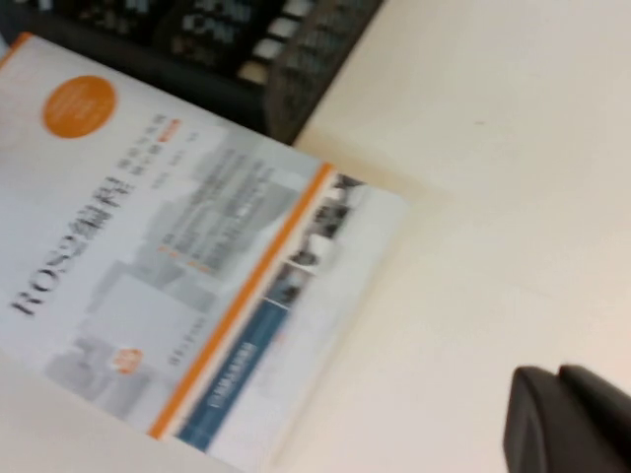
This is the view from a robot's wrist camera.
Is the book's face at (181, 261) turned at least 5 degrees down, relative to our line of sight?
nope
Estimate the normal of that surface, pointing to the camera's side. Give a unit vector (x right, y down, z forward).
x=-0.03, y=-0.40, z=-0.92
